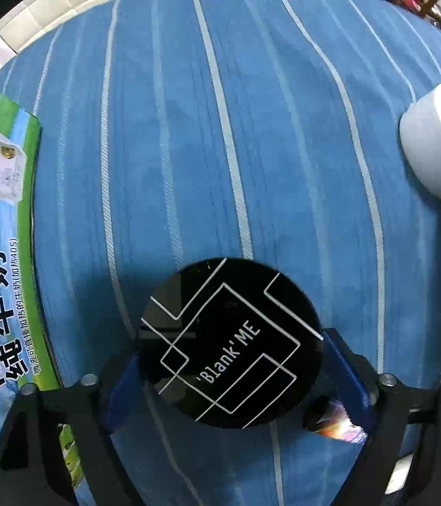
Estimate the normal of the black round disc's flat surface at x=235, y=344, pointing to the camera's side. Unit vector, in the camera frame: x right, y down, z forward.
[-0.09, -0.02, -1.00]
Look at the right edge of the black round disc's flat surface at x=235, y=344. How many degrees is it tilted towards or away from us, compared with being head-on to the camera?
towards by 1°
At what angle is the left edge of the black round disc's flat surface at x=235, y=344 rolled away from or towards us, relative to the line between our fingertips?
away by 2°
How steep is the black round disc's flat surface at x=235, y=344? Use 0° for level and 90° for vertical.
3°
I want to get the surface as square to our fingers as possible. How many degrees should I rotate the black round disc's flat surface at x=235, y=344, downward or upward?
turn it down by 14°
